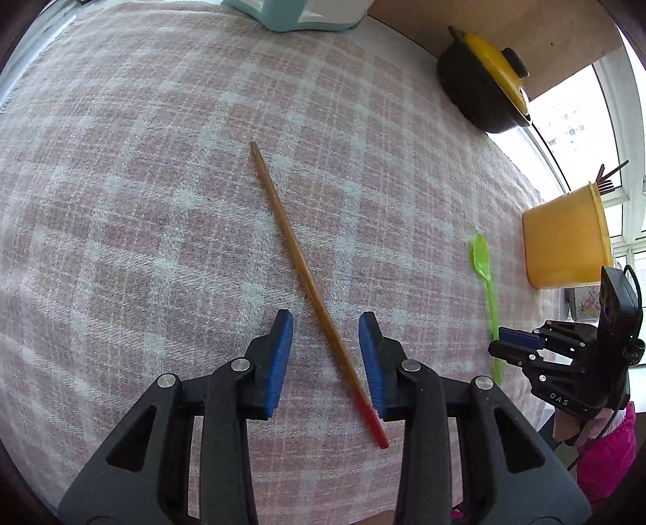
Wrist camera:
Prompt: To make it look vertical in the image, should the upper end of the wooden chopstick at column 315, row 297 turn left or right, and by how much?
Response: Turn it right by 24°

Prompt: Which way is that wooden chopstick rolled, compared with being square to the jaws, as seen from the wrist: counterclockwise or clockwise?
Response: Counterclockwise

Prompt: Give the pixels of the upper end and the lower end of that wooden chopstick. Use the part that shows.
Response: column 251, row 141 and column 385, row 448

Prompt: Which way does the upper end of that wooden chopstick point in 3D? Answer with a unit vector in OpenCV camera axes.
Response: (-0.39, -0.92, -0.05)

